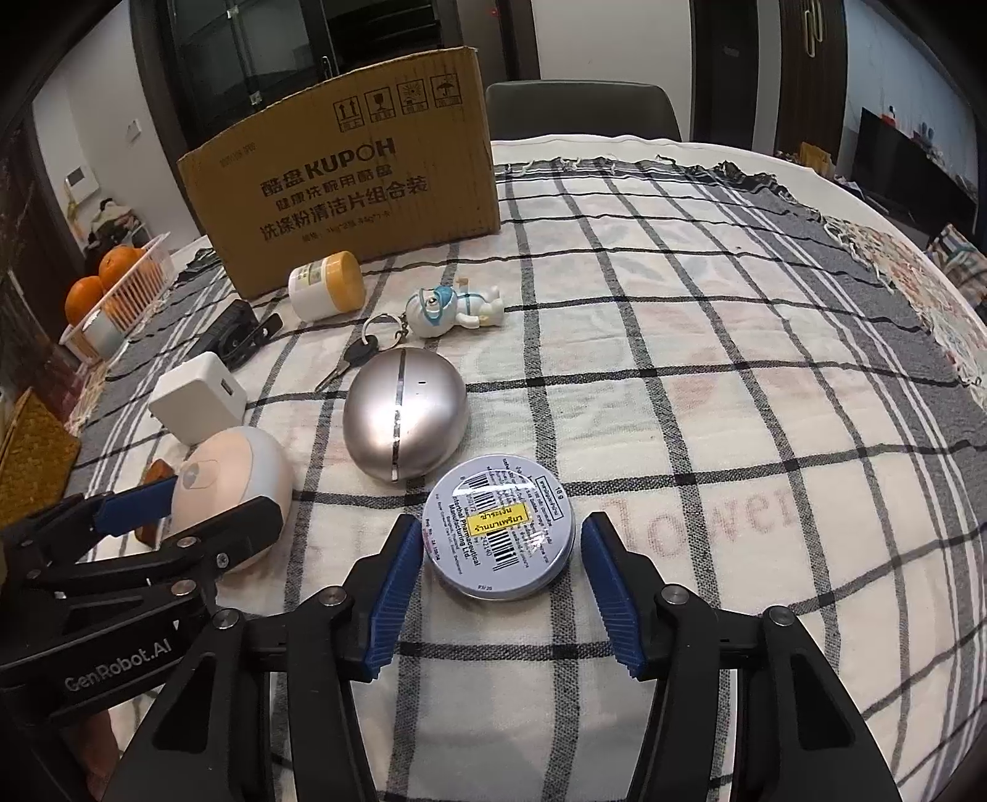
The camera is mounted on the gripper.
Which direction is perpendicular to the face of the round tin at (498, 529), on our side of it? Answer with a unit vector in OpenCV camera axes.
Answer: x=-0.13, y=-0.61, z=-0.78
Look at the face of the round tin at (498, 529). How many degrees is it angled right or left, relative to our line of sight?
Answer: 7° left.
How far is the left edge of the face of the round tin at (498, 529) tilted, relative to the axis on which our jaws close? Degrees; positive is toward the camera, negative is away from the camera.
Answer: -7
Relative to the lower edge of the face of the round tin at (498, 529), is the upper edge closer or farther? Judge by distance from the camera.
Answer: Farther.
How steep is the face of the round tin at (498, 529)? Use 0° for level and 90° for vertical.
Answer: 1°.
